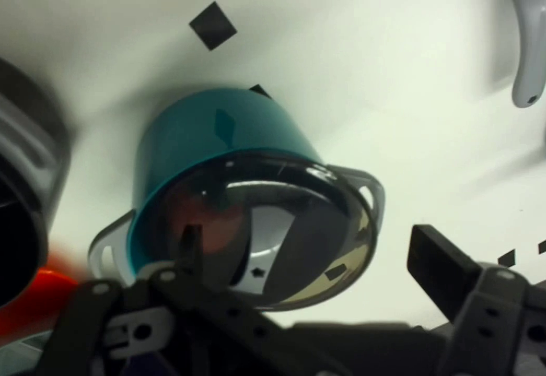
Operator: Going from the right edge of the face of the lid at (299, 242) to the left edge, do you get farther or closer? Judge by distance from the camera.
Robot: closer
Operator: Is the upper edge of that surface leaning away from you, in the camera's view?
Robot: no
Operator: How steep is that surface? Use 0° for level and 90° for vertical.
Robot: 2 deg
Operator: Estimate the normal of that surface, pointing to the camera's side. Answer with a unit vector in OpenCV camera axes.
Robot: (0.30, 0.61, -0.73)
